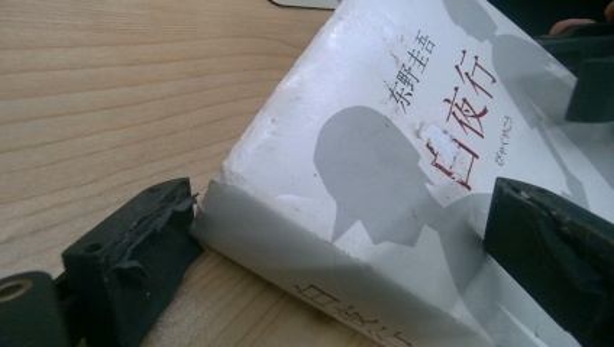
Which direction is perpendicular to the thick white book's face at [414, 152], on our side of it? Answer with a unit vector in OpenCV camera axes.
(0.40, -0.30, -0.87)

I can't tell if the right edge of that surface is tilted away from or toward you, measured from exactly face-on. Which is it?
Away.

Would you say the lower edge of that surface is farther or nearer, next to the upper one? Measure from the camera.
Nearer.

